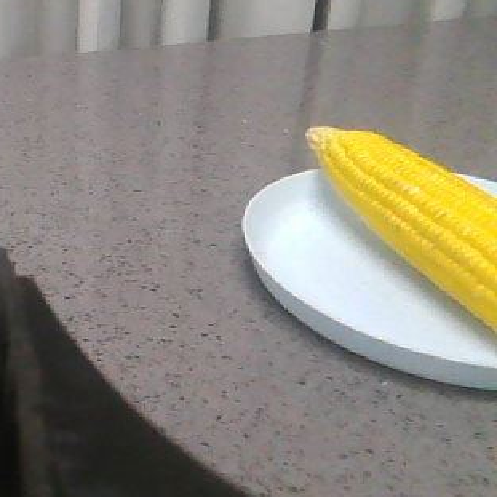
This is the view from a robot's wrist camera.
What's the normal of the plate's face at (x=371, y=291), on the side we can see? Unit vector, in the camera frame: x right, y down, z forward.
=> [0.13, -0.85, -0.51]
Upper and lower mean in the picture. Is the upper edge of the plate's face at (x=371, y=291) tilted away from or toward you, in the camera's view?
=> Away.
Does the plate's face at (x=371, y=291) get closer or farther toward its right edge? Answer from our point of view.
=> Farther.
